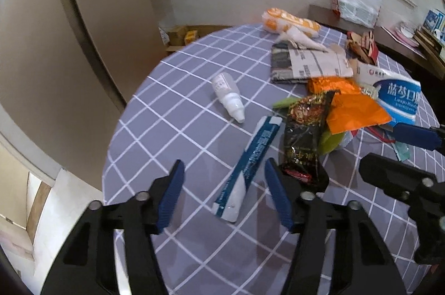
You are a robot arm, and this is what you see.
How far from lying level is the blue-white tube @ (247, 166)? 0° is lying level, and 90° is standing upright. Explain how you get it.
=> Ends: upper (272, 113); lower (219, 218)
Axis, lower to upper (right, down, forward): x=0.48, y=-0.78, z=0.39
Up: x=-0.10, y=-0.50, z=-0.86
Result: 0 degrees
